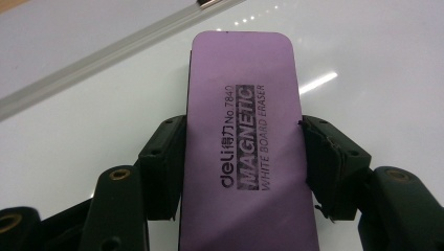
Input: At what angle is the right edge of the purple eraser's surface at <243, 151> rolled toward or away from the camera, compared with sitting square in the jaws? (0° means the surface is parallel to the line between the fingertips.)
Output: 2° away
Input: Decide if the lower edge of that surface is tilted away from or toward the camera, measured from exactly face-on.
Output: Toward
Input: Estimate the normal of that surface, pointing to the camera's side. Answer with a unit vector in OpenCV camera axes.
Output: x=0.03, y=-0.37, z=-0.93
